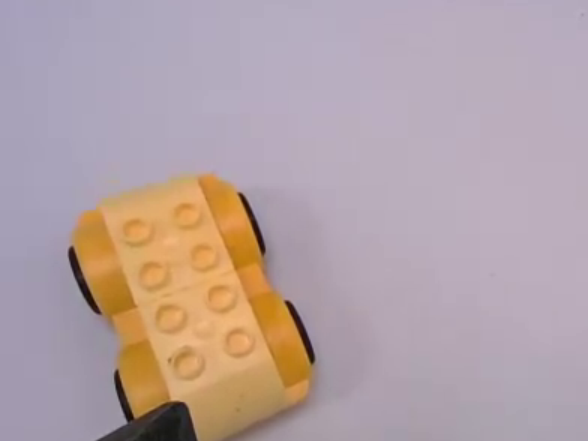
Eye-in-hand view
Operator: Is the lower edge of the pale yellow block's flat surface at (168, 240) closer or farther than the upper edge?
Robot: Closer.
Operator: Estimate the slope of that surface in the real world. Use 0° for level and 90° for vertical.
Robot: 3°.
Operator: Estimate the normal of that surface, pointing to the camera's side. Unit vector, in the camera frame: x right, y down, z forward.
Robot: x=0.06, y=-0.35, z=-0.94
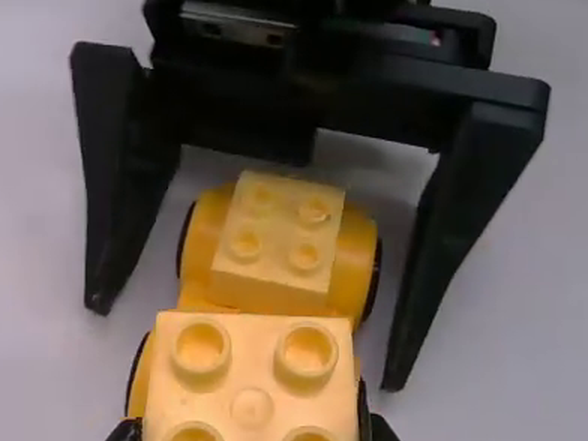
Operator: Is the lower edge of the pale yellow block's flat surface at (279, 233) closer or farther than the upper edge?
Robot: Closer.
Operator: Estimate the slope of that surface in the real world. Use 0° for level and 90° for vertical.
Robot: 3°.
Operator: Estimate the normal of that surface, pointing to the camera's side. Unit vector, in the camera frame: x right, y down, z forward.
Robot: x=0.15, y=-0.58, z=-0.80
